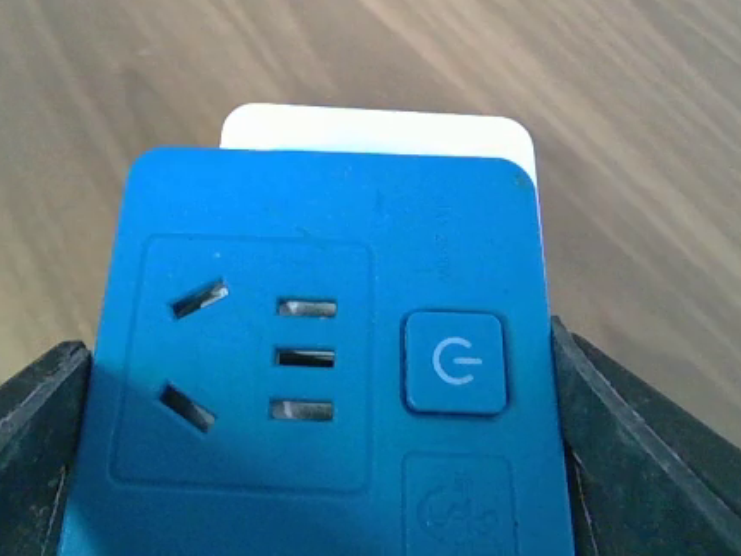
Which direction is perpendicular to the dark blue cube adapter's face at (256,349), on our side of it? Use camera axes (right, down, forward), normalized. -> [0.06, -0.21, -0.98]
